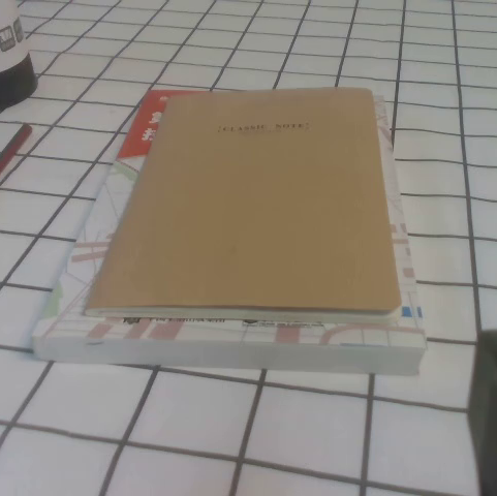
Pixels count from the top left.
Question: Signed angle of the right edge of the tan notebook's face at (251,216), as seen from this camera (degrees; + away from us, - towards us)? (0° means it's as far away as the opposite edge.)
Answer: -6

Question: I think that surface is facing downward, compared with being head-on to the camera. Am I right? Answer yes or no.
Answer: No

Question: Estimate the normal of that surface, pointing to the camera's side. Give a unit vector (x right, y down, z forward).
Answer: (-0.07, -0.76, -0.64)

